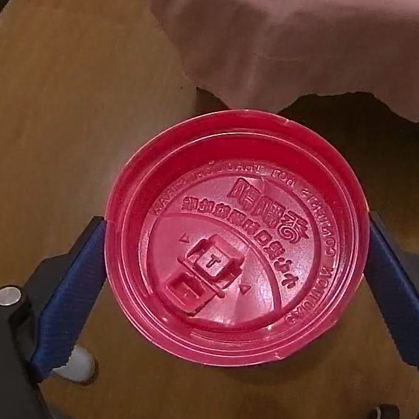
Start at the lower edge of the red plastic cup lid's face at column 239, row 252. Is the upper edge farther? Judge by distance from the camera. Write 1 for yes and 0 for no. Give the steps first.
Normal (right, down, forward): x=-0.09, y=-0.31, z=-0.95
Result: 1
